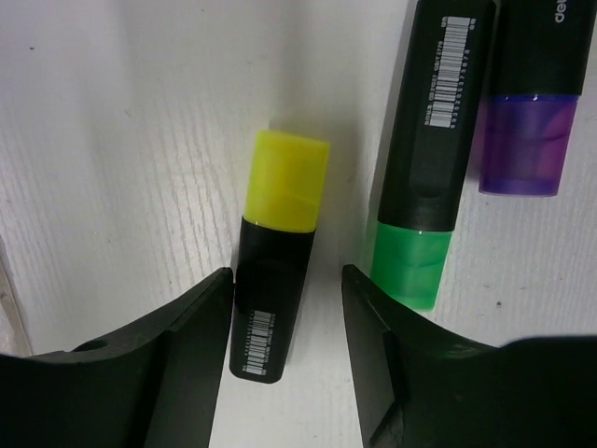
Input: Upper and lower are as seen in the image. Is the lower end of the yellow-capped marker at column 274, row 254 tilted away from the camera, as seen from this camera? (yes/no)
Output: yes
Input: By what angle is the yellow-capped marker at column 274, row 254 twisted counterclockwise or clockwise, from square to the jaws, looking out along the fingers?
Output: clockwise by 11°
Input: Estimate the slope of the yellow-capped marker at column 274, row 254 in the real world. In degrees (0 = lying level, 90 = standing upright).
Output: 0°
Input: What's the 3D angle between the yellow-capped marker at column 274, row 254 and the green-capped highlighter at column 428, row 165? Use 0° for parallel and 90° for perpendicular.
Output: 5°
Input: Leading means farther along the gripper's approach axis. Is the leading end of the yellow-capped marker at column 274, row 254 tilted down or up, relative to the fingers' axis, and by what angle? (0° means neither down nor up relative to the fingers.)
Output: up by 60°
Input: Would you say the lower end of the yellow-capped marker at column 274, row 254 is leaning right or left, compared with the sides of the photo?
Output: left
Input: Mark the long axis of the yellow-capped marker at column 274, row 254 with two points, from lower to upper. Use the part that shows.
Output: column 256, row 381 and column 291, row 133
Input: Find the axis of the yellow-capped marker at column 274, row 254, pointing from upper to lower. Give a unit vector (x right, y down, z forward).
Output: (-0.15, 0.93, 0.33)
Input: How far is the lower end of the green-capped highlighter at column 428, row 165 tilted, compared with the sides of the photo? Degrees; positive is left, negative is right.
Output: 10
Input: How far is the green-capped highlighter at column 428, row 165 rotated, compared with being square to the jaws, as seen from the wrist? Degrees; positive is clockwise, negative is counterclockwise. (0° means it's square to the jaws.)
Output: 7
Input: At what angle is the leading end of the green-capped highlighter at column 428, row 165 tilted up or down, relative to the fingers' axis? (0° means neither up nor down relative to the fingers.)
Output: up by 56°
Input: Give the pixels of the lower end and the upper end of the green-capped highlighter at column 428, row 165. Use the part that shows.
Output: column 402, row 306 and column 458, row 0
